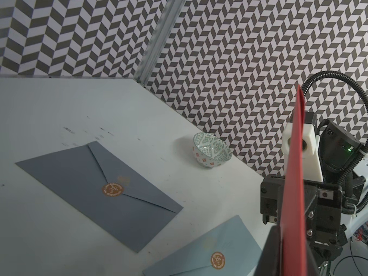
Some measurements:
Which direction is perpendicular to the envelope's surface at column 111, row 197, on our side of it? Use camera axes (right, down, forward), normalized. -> x=0.39, y=-0.75, z=-0.54
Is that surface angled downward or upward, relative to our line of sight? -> Up
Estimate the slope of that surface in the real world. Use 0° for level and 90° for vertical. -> 1 degree
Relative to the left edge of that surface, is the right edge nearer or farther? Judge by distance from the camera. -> Farther
